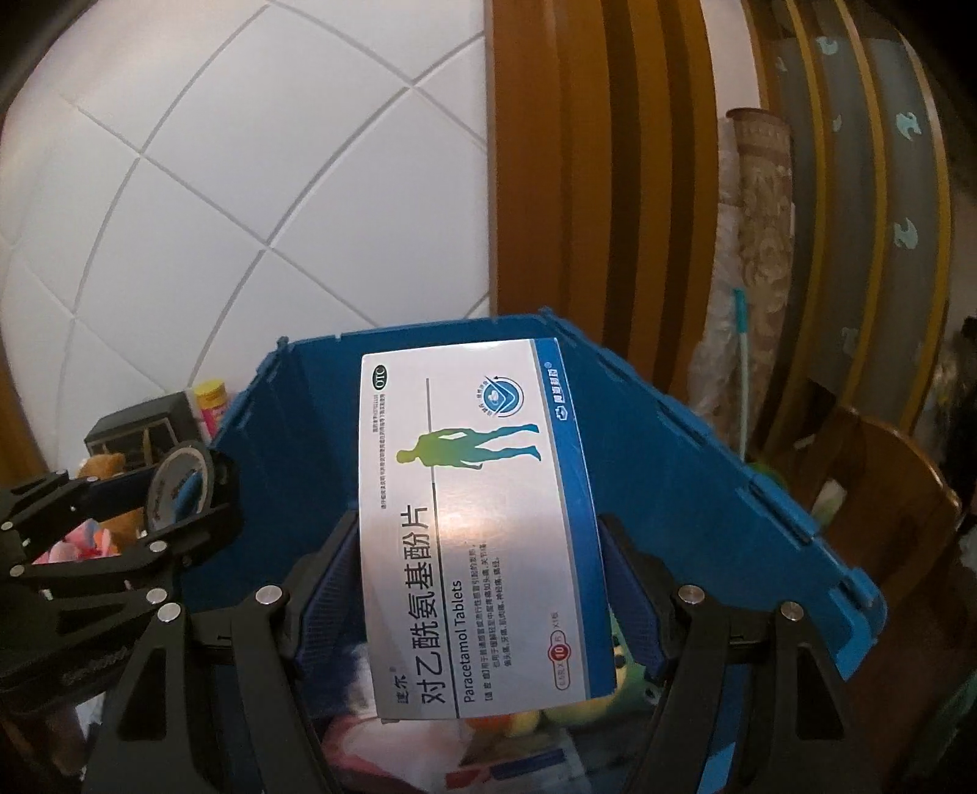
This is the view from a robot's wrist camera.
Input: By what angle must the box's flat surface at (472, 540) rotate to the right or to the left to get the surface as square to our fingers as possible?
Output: Turn it to the right by 1°.
